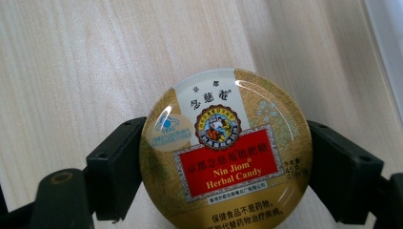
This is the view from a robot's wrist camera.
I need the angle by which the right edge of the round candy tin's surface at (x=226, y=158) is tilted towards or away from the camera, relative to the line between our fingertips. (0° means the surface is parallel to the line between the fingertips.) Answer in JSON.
{"direction": "towards", "degrees": 2}
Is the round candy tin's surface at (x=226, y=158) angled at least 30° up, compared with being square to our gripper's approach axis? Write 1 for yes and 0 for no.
0
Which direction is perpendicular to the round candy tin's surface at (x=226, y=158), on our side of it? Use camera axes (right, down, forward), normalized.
[-0.02, -0.02, -1.00]
